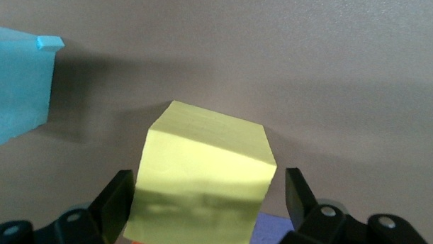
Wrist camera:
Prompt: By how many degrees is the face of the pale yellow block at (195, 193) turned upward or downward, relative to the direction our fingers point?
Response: Downward by 1°

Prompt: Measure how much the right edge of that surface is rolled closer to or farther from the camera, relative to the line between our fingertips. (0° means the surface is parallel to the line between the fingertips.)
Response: Closer to the camera by 1°

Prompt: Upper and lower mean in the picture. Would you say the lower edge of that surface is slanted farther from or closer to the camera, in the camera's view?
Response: Farther from the camera

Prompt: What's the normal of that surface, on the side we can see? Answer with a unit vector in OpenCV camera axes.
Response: (-0.04, 0.30, -0.95)

